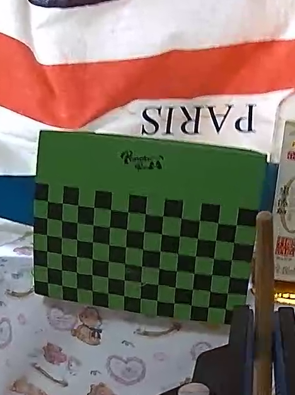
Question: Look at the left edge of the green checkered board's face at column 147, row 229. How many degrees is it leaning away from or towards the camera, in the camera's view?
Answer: 12° away.

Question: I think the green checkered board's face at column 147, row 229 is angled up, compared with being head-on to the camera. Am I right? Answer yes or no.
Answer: No.

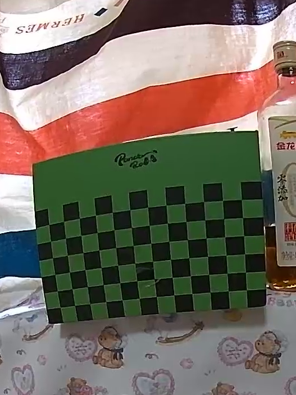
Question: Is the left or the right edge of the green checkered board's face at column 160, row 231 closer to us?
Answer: Right.

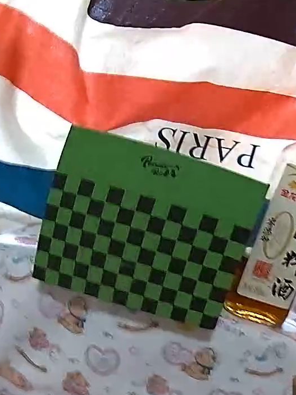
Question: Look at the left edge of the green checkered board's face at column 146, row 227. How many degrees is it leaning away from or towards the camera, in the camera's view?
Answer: 9° away.

